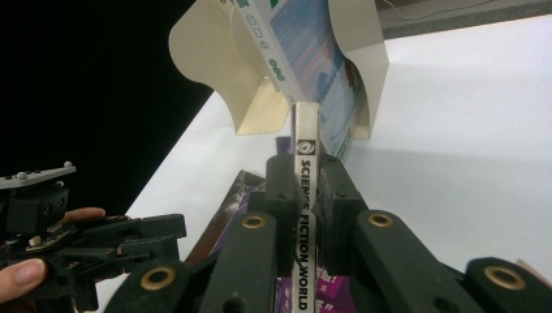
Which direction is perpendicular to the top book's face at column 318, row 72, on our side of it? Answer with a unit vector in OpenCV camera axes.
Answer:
x=0.79, y=0.17, z=-0.58
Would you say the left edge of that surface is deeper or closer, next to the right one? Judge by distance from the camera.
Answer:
closer
